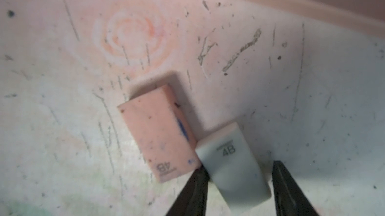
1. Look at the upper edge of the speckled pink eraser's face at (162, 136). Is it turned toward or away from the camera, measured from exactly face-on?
toward
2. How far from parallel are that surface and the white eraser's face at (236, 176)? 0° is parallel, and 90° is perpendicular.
0°
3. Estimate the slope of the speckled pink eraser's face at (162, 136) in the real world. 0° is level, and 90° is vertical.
1°
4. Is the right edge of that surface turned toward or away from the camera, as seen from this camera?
toward
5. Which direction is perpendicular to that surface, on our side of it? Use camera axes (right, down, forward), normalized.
[-0.20, 0.35, -0.92]
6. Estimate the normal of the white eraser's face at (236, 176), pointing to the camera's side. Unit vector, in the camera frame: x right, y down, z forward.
[-0.19, 0.34, -0.92]
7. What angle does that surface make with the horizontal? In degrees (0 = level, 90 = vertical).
1°
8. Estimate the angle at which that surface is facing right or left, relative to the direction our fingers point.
right by 3°
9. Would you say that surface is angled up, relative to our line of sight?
no
